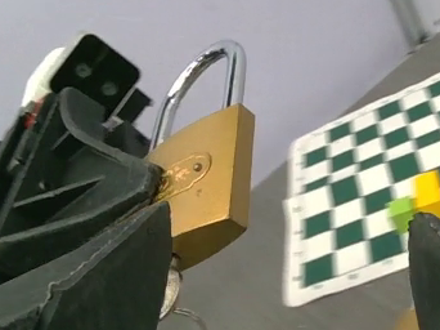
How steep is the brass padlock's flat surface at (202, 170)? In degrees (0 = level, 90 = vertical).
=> 18 deg
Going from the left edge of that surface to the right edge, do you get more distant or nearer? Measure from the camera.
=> Nearer
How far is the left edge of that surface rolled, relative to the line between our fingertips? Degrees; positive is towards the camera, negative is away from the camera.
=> -34
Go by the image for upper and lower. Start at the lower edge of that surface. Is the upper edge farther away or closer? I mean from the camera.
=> Farther away
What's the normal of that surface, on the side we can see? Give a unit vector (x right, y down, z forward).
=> x=-0.64, y=-0.51, z=-0.57
